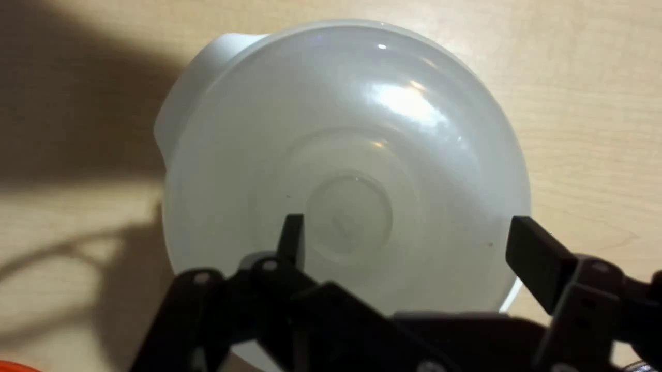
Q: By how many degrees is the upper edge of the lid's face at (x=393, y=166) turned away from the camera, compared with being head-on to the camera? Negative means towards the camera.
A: -4
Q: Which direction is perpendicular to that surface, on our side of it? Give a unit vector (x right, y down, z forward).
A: [0.05, 0.12, -0.99]
